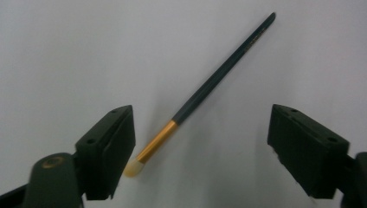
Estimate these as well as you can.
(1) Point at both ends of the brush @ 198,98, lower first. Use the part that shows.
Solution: 126,175 and 275,14
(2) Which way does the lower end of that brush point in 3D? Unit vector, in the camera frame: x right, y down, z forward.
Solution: x=-0.68, y=0.73, z=-0.07
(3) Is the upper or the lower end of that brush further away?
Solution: upper
